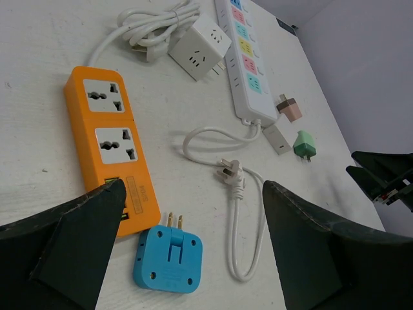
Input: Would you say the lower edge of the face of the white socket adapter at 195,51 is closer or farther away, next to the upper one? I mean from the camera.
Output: Farther away
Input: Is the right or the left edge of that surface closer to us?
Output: The right edge
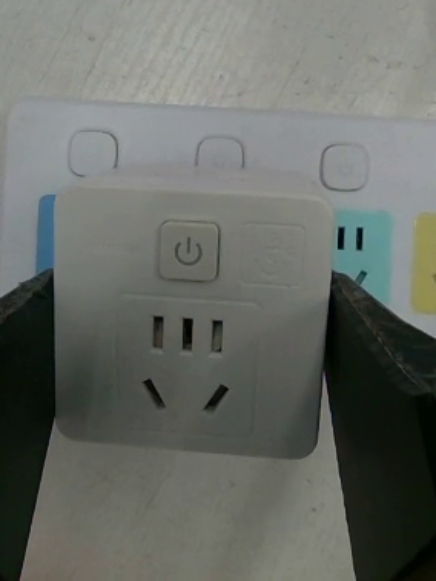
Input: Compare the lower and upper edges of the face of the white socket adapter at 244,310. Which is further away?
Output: The lower edge
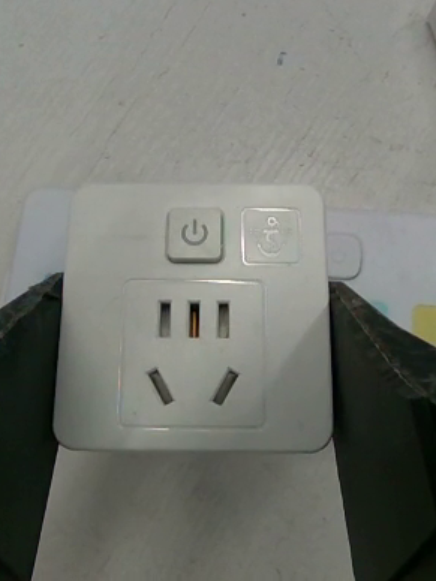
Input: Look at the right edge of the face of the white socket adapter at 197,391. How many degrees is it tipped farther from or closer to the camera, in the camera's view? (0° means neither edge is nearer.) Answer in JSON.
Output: {"direction": "closer", "degrees": 3}
